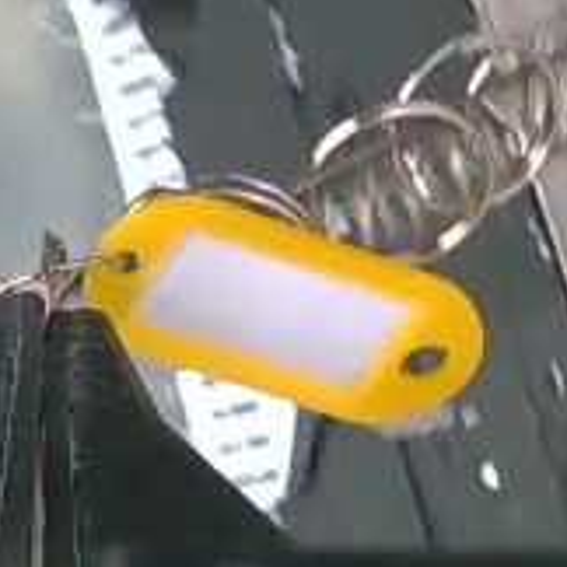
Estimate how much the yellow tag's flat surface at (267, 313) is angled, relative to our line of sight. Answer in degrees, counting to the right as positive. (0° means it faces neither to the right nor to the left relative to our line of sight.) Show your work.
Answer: Normal (right, down, forward): [0.21, 0.47, -0.86]
Result: 13
